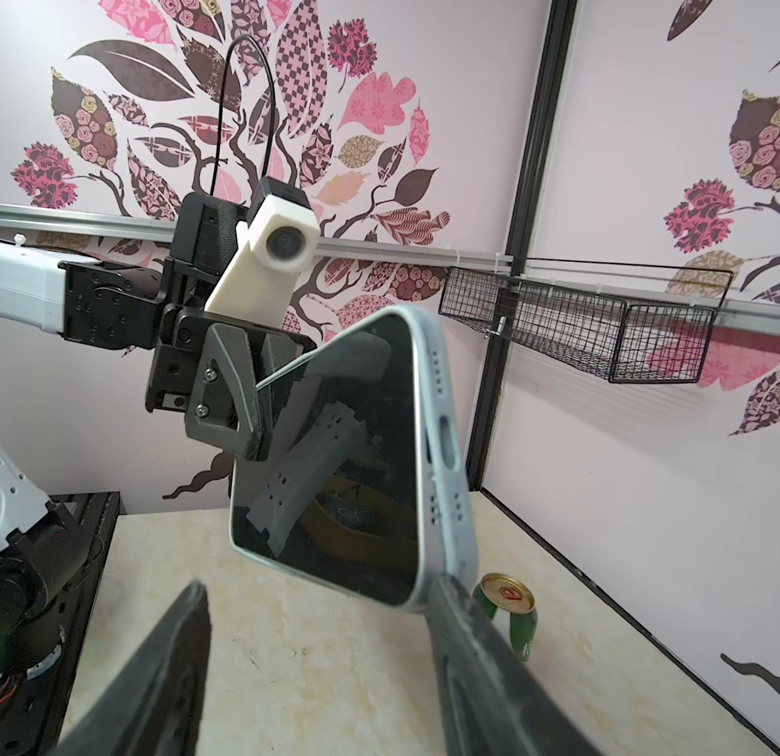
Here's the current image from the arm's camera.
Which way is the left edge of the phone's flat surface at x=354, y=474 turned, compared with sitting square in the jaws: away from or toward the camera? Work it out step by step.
Normal (right, down, forward): (-0.81, -0.11, -0.58)
Line between the fingertips: (0.99, 0.01, 0.16)
Result: Away.
